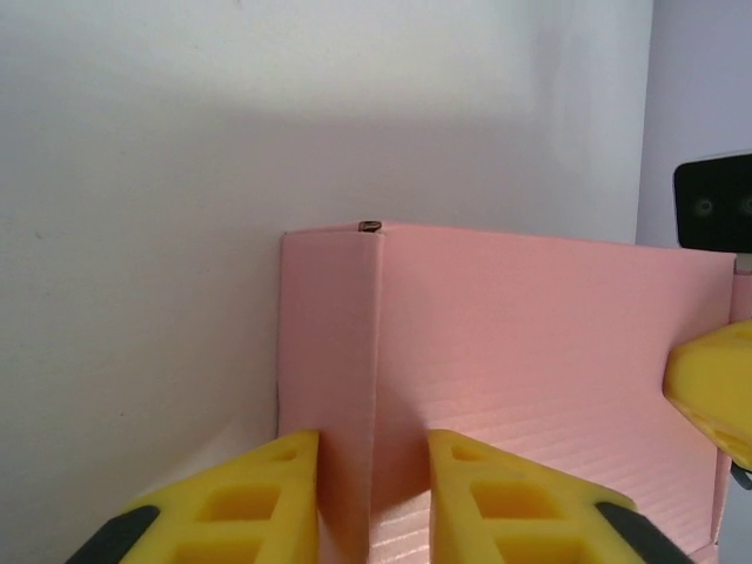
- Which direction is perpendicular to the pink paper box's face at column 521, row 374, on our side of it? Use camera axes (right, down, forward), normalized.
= (0.53, 0.07, -0.84)
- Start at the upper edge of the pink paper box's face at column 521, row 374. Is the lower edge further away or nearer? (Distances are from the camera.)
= Further away
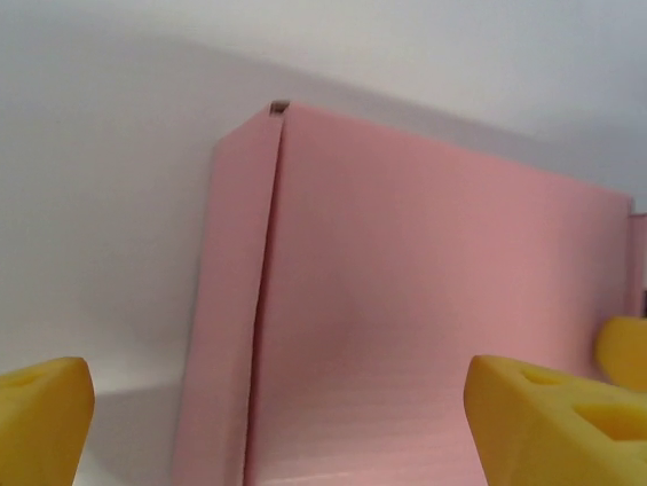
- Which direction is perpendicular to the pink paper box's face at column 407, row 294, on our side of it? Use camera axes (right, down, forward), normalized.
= (0.52, 0.02, -0.86)
